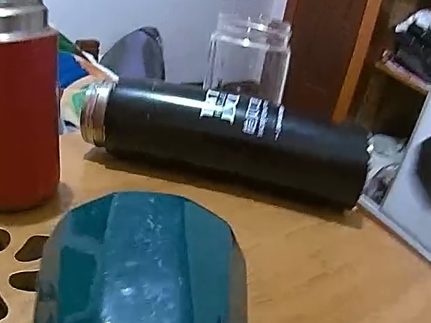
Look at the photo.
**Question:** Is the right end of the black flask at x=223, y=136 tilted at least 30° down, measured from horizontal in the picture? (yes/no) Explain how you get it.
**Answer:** Ends: right x=364, y=180; left x=77, y=105
Result: no

